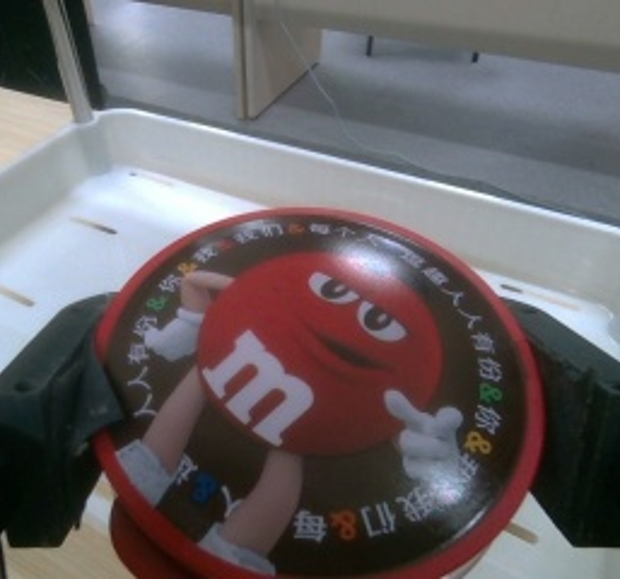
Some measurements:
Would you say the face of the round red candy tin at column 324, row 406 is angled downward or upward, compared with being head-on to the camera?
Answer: Up.
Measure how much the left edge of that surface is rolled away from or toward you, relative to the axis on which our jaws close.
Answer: 0°.
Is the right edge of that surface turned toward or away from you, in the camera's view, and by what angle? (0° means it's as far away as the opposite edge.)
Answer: 8° away.
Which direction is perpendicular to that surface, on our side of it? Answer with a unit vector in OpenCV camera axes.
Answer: [0.10, -0.62, -0.78]
